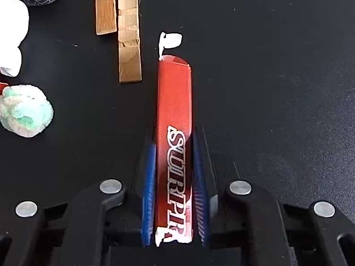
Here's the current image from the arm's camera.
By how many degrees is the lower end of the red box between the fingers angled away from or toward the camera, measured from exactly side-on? 9 deg toward the camera
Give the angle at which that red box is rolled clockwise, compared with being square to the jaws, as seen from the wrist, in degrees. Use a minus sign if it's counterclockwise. -1
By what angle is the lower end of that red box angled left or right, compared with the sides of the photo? 1 deg right
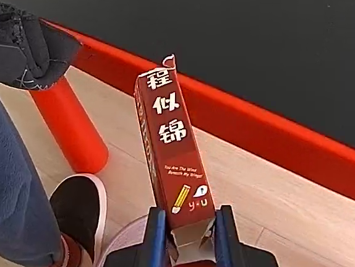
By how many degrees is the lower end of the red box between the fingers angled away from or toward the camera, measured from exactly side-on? 38 deg toward the camera
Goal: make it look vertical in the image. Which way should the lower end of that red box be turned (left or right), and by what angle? turn it 13 deg left
